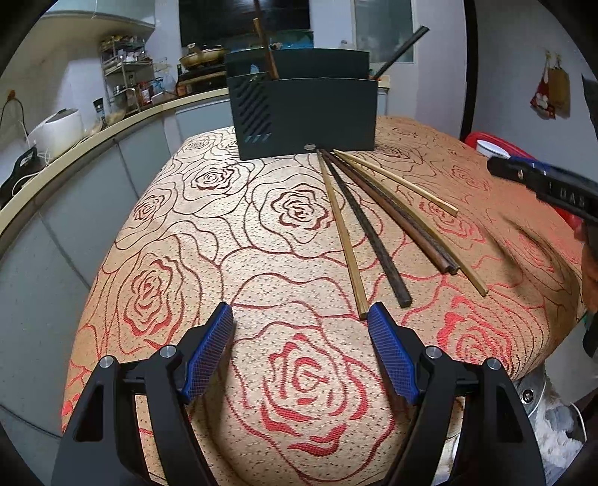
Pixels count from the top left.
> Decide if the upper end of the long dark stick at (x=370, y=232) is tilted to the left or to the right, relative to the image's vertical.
To the left
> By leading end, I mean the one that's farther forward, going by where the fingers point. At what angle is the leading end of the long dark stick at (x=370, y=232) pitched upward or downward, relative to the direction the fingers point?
Upward by 27°
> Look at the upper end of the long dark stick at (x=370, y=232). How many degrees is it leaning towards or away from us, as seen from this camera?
Away from us by 52°
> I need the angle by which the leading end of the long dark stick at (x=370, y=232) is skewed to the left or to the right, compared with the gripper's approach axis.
To the left by 8°
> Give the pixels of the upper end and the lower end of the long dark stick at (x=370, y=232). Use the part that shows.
(x=326, y=162) and (x=408, y=306)
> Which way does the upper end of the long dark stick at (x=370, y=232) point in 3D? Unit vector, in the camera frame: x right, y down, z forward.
[-0.13, -0.65, 0.75]
